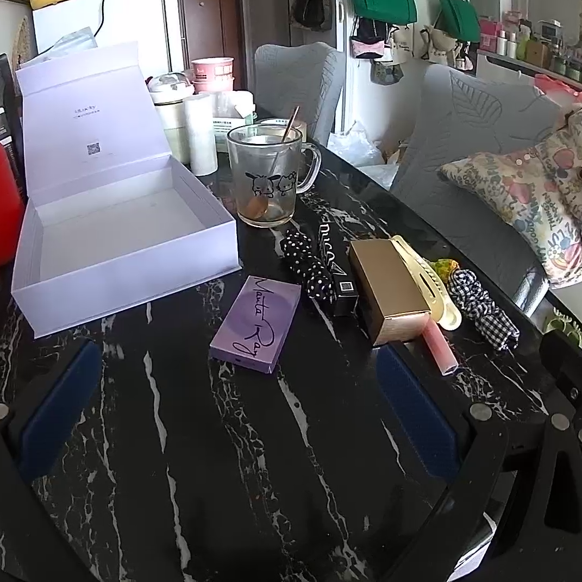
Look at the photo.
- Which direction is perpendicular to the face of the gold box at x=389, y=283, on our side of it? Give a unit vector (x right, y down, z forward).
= [0.06, -0.72, -0.69]
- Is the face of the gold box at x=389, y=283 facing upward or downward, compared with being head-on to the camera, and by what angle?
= 49° upward
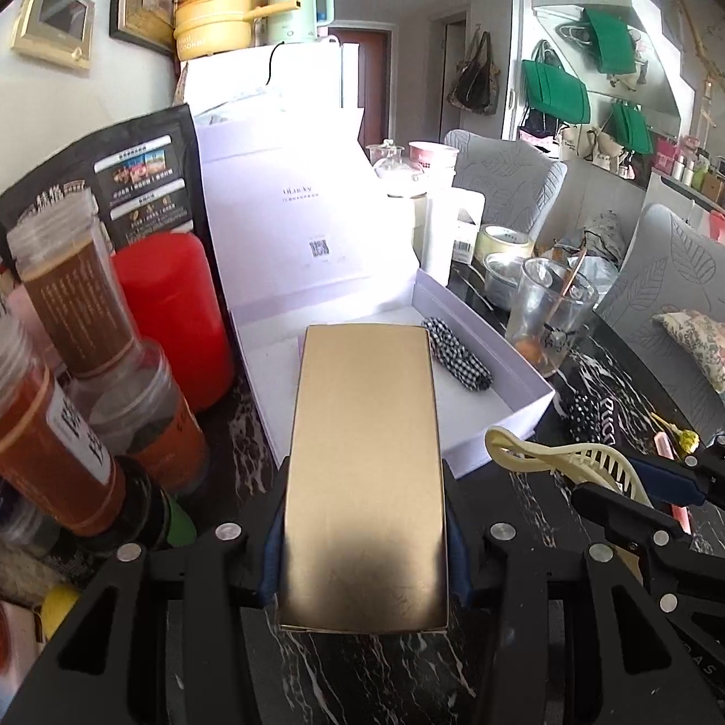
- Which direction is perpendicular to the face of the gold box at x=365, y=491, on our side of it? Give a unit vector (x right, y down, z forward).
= [0.01, -0.55, -0.84]
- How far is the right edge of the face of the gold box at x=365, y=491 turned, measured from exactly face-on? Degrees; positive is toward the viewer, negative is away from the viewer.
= -1
